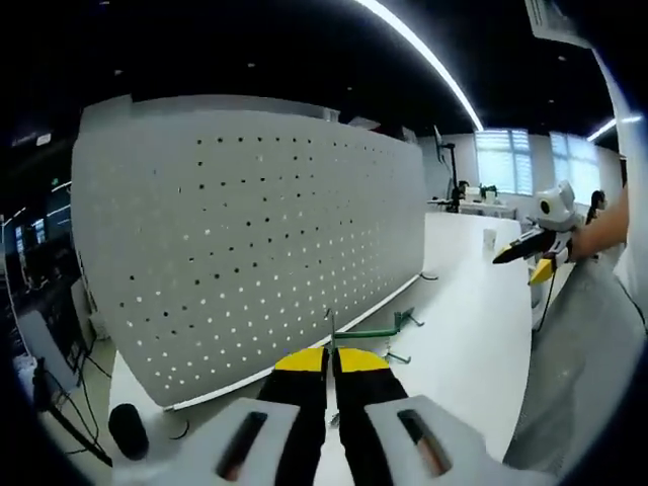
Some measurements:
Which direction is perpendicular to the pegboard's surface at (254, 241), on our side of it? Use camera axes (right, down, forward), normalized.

x=0.65, y=0.13, z=-0.75

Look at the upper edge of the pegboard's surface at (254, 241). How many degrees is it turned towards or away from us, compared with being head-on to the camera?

8° towards.

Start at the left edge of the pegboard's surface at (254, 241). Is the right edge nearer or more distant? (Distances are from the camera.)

More distant.

